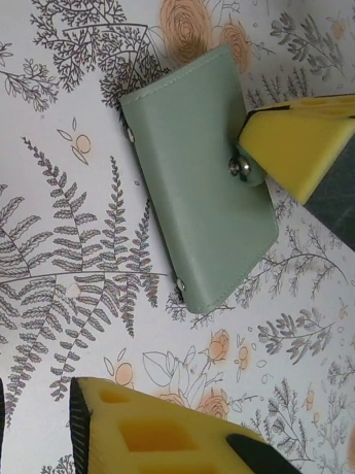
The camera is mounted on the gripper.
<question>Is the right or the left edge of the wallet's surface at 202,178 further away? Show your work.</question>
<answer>Normal (right, down, forward): [0.78, 0.05, -0.62]
Result: right</answer>
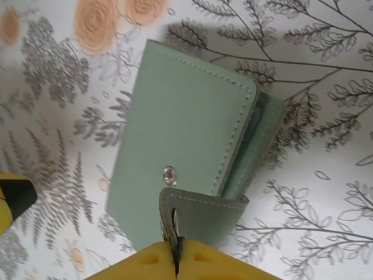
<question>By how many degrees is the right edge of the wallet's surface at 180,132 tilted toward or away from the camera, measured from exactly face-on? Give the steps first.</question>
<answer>Normal (right, down, forward): [-0.68, 0.04, -0.74]
Result: 44° toward</answer>
